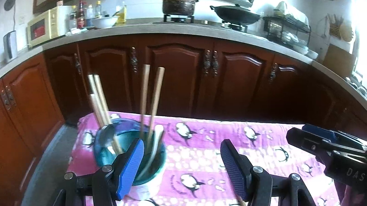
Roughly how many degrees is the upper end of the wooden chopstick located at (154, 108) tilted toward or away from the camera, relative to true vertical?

27° away from the camera

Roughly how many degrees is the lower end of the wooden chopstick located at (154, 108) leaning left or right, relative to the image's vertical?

10° left

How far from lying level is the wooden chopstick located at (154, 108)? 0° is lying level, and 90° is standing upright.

60°

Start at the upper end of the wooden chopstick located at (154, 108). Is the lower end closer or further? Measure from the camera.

further

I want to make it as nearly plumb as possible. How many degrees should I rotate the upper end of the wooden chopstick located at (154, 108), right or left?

turn it 16° left

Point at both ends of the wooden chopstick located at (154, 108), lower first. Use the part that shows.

(147, 150) and (162, 67)

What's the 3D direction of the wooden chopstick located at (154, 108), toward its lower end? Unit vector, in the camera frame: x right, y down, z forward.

[-0.20, 0.97, 0.10]

